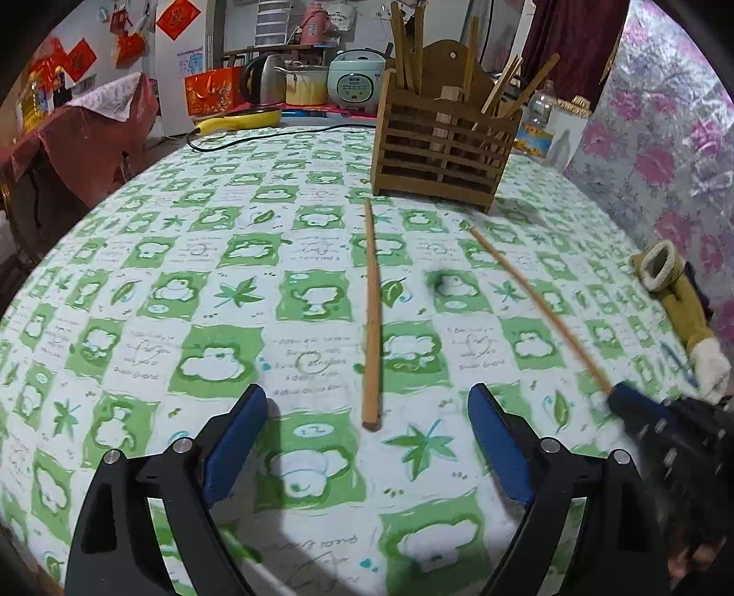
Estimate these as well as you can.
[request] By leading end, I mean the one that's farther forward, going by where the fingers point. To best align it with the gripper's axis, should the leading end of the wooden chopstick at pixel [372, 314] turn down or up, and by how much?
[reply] turn it down by 32 deg
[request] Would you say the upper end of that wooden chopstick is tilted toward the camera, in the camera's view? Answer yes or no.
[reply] no
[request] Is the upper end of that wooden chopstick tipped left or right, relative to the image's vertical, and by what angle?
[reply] left by 1 deg
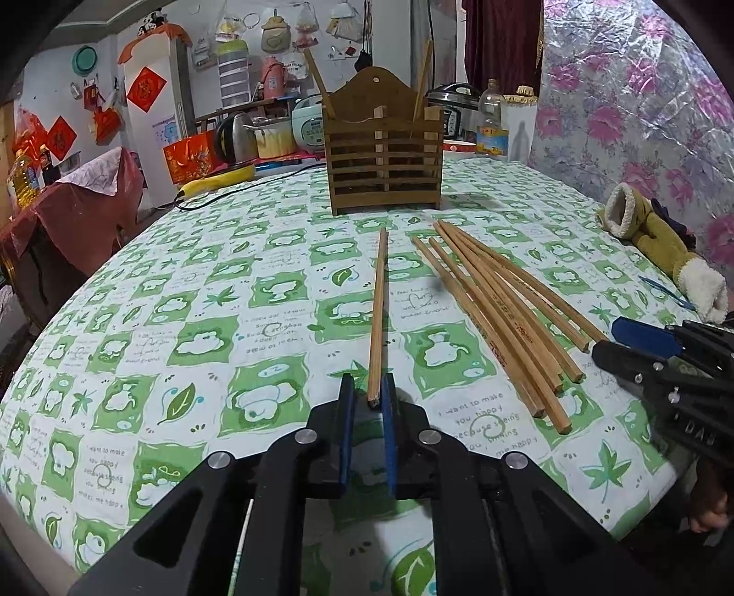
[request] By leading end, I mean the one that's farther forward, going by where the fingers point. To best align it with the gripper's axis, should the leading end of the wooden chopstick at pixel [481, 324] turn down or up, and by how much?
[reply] turn it down by 22 deg
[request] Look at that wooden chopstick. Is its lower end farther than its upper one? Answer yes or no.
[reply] no
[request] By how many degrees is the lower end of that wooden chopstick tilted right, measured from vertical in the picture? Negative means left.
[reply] 35
